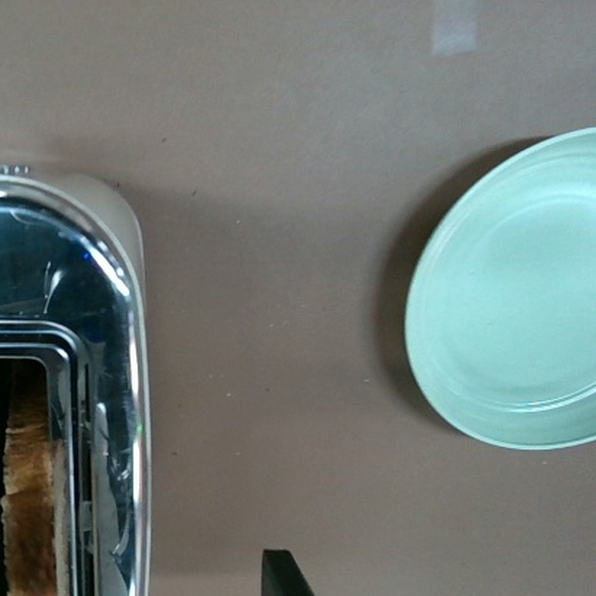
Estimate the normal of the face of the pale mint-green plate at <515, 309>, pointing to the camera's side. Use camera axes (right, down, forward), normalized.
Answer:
x=0.31, y=0.23, z=-0.92
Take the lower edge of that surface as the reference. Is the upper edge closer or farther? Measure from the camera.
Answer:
Closer.
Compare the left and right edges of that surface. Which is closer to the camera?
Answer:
The left edge.
